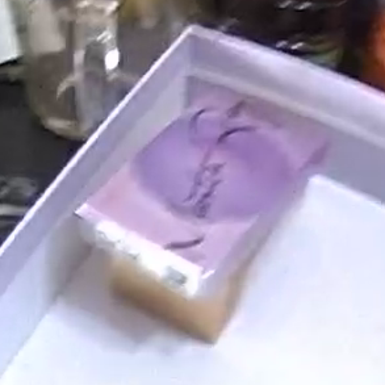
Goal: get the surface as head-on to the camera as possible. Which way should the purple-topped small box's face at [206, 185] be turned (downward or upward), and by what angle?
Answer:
turn it 47° downward
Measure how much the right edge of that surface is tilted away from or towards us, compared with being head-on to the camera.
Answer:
8° away from us
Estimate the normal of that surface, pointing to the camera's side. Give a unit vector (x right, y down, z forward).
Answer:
[0.08, -0.73, -0.68]
